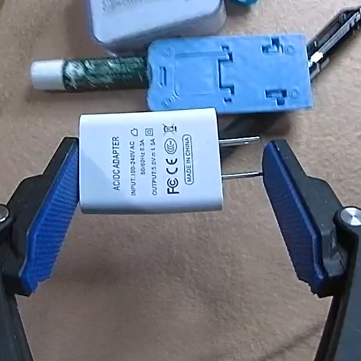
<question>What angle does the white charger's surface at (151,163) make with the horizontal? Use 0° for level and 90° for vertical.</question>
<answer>3 degrees</answer>
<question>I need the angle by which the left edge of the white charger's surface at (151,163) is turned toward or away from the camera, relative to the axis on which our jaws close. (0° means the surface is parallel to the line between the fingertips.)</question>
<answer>5 degrees away</answer>
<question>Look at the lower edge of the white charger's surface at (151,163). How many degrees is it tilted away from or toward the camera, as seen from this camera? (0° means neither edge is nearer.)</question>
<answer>7 degrees toward</answer>
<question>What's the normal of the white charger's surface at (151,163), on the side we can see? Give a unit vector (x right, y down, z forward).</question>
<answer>(-0.06, -0.08, -1.00)</answer>
